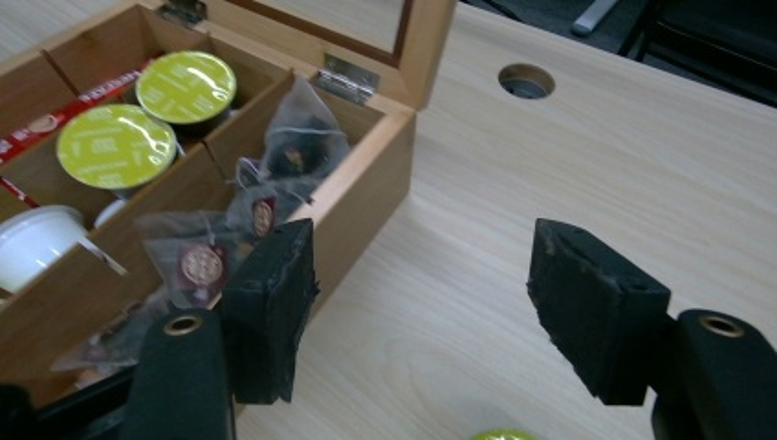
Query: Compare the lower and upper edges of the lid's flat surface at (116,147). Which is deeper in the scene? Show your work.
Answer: Normal (right, down, forward): x=0.27, y=-0.43, z=-0.86
Result: The upper edge.
